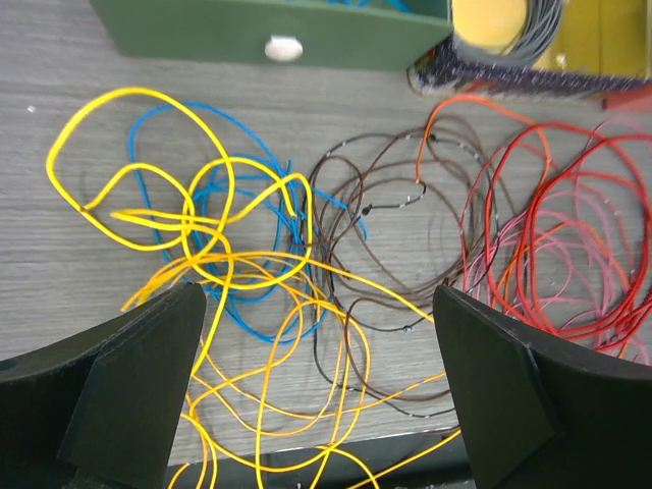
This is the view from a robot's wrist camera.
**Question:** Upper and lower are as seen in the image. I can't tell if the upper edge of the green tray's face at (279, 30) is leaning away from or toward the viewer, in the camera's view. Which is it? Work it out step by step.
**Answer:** Normal (right, down, forward): (0.05, 1.00, 0.03)
Result: Toward the viewer.

